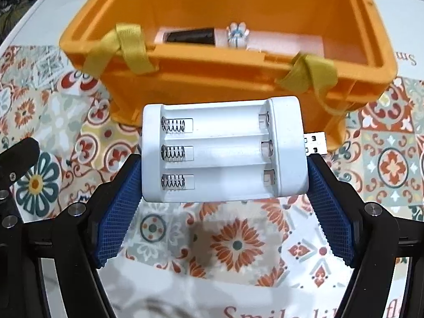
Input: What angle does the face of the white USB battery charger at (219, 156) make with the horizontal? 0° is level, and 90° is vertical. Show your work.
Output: Normal (right, down, forward): (-0.06, -0.07, -1.00)
Up: (-0.09, -0.32, -0.94)
Result: 15°
